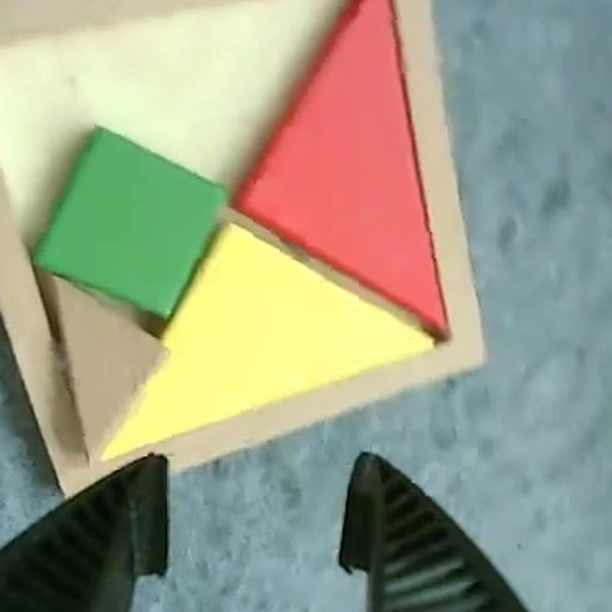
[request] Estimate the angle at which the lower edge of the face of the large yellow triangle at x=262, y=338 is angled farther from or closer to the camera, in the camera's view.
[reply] Farther from the camera by 12 deg.
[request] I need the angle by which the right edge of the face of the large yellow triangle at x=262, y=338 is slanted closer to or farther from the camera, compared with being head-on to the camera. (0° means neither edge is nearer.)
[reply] Farther from the camera by 20 deg.
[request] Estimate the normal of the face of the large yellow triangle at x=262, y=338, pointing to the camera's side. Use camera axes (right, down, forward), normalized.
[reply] (0.39, 0.16, -0.91)
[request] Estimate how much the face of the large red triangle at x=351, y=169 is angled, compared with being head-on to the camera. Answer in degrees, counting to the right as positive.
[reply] 27
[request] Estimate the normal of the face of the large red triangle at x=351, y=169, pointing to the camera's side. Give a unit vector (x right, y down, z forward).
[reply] (0.41, 0.14, -0.90)
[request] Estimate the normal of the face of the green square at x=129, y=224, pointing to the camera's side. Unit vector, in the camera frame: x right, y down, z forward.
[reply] (0.38, 0.16, -0.91)
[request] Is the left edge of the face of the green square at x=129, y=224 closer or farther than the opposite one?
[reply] Closer.
